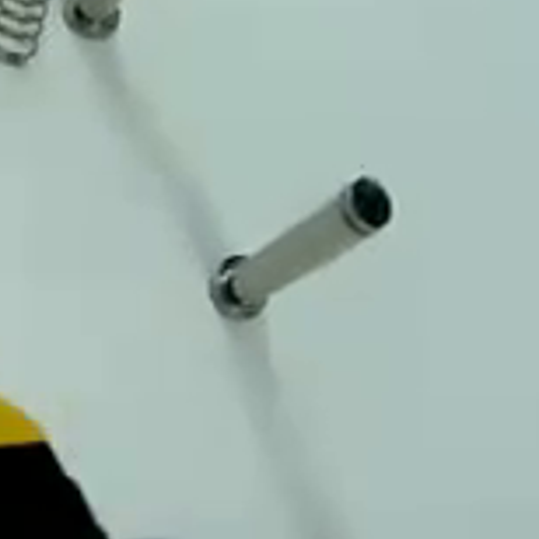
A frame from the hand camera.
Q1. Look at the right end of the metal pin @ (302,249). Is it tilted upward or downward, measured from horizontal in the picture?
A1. up

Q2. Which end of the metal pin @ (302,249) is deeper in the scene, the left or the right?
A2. left

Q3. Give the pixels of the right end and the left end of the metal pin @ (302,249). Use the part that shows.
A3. (387,191) and (214,302)

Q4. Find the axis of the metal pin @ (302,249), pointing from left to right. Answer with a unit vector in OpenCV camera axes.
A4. x=0.51, y=-0.28, z=-0.81

